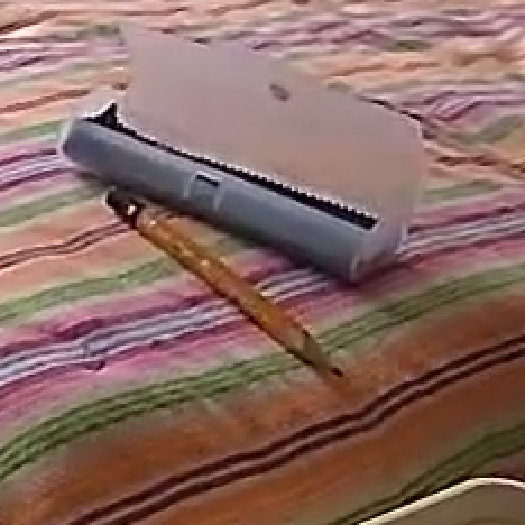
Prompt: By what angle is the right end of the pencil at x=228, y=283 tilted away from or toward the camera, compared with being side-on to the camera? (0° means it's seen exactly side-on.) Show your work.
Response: Ends: right x=342, y=378; left x=110, y=194
Axis, left to right (right, down, forward): (0.63, 0.44, -0.64)
Result: Toward by 41°

